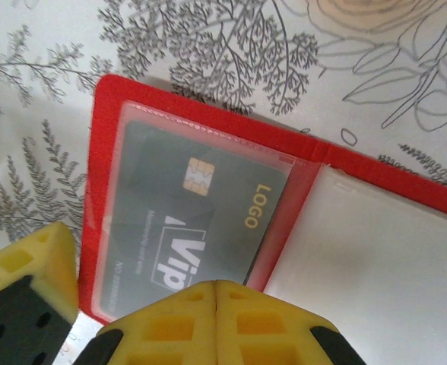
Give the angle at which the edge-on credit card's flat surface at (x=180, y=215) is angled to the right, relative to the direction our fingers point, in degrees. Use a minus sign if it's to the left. -20
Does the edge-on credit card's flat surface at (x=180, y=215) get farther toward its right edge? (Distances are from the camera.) No.
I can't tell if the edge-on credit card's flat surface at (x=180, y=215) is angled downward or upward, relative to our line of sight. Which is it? Downward.
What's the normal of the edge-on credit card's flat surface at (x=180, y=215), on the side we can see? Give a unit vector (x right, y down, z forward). x=-0.29, y=0.22, z=-0.93
